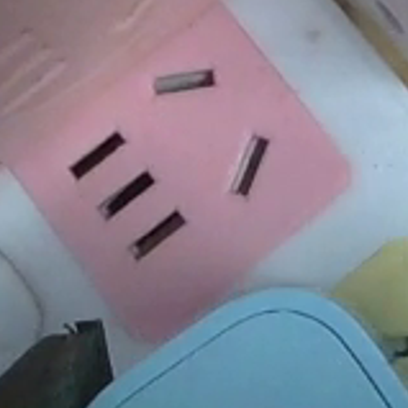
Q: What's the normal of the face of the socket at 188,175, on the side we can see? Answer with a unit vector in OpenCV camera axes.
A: [-0.15, -0.09, -0.98]
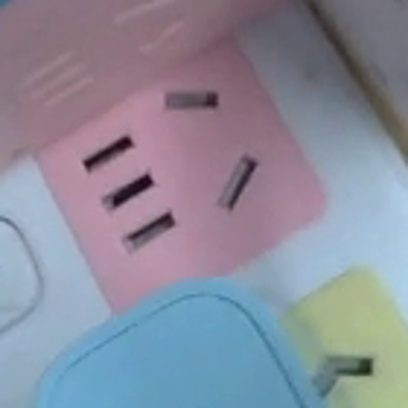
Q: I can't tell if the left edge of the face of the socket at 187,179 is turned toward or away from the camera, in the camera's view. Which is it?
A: Away
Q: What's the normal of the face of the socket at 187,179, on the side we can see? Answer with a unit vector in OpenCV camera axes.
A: [-0.14, -0.10, -0.99]
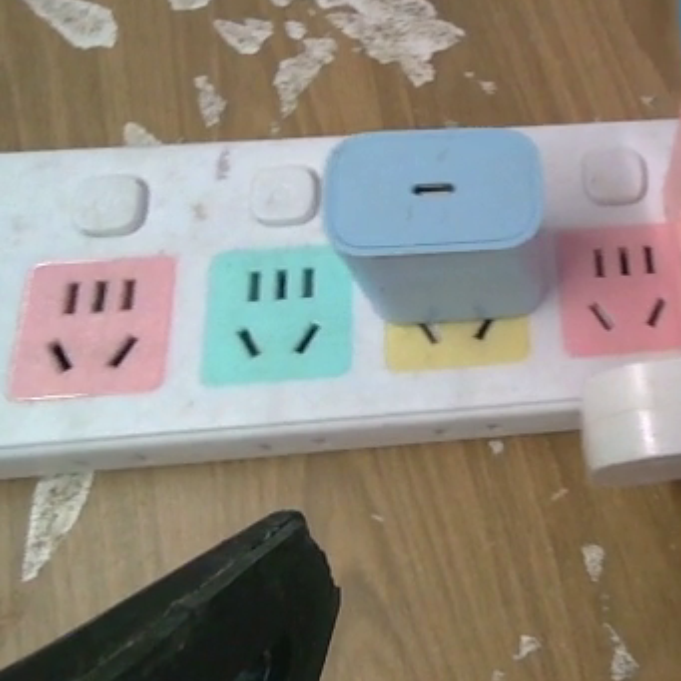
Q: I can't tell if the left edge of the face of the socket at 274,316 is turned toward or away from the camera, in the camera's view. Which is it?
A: Away
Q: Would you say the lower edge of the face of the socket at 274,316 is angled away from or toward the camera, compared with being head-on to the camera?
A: Toward
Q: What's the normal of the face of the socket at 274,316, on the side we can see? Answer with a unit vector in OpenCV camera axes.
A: [-0.27, -0.28, -0.92]
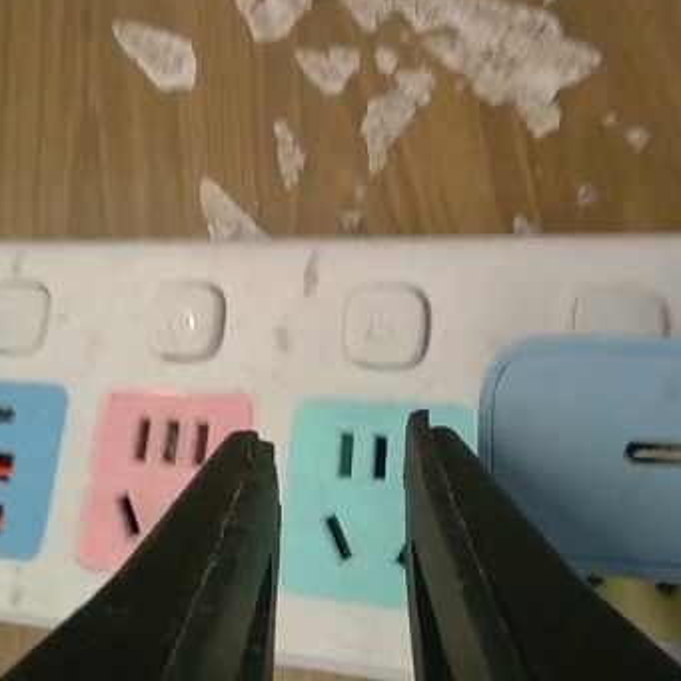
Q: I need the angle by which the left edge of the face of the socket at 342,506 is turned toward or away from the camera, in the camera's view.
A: 15 deg away
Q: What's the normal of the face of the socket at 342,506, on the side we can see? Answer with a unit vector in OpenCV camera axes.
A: [-0.27, -0.18, -0.95]
